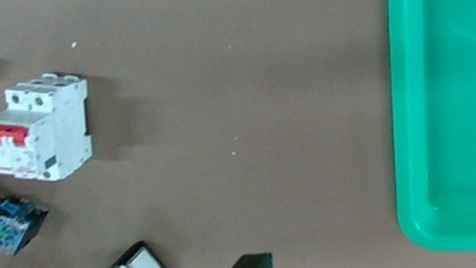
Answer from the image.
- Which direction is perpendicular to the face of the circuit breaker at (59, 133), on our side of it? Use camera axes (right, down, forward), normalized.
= (0.92, 0.13, -0.37)
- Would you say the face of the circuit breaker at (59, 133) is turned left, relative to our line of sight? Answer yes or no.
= no
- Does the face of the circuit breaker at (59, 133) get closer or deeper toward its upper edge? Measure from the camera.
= closer
